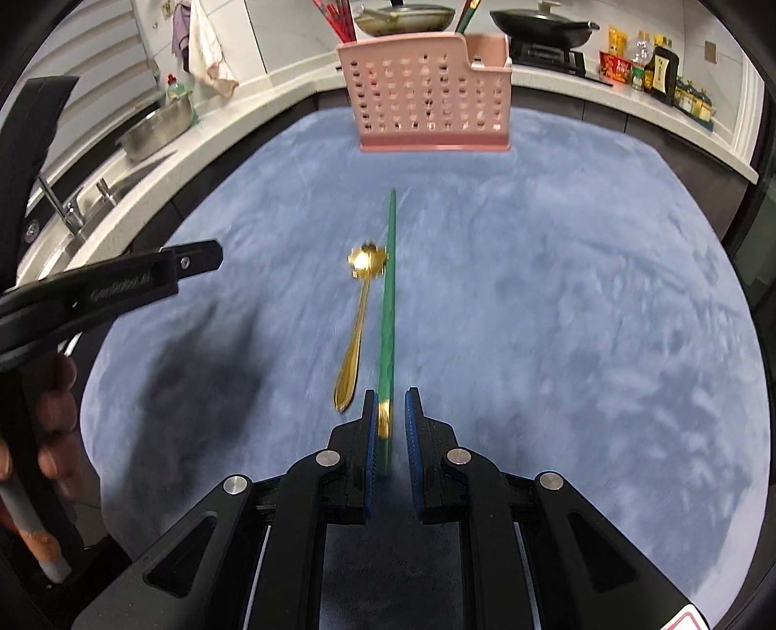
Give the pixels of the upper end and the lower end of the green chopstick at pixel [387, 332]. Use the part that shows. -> [393, 189] and [382, 476]
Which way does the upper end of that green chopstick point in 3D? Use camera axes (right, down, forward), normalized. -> [0.03, -0.81, 0.58]
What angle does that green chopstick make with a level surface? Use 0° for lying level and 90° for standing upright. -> 1°
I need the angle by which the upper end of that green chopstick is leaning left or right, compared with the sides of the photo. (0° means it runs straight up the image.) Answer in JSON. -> {"direction": "right", "degrees": 2}
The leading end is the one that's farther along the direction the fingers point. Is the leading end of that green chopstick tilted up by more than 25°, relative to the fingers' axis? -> Yes
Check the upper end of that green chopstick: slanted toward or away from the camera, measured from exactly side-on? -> Away
